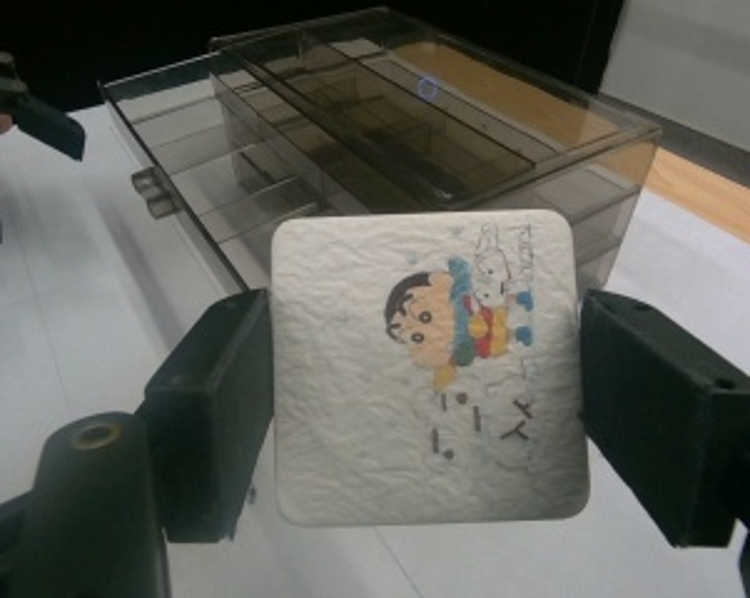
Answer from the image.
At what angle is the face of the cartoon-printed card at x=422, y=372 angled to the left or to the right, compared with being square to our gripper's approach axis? 4 deg left
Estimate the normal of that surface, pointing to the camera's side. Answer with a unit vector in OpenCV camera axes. [-0.06, -0.12, -0.99]
